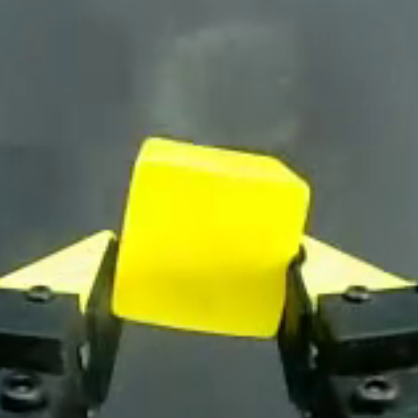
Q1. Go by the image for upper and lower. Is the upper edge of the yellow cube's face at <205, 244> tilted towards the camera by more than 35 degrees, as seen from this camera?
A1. no

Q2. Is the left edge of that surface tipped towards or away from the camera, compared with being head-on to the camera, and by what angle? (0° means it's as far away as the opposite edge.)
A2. towards the camera by 1 degree

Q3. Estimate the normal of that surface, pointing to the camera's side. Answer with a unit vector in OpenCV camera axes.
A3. [0.02, 0.22, -0.98]

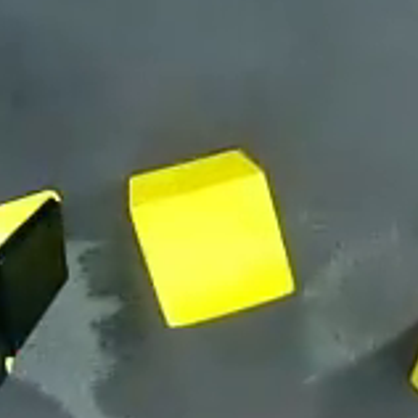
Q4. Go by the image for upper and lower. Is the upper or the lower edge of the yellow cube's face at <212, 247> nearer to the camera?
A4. the upper edge

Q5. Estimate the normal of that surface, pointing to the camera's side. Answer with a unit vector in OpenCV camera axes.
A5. [0.13, 0.25, -0.96]

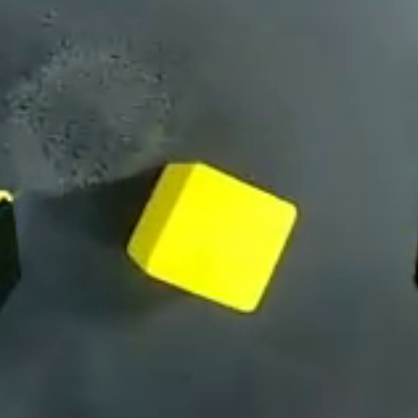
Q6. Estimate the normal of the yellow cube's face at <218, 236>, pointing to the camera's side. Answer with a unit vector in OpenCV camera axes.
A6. [0.27, 0.07, -0.96]

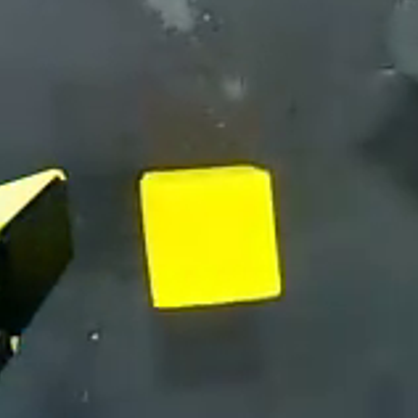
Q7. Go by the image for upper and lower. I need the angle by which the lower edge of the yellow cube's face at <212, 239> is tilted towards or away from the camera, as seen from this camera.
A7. away from the camera by 8 degrees

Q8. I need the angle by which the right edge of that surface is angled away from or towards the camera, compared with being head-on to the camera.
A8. away from the camera by 5 degrees

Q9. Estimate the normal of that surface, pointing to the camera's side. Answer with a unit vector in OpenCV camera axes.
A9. [0.08, 0.08, -0.99]

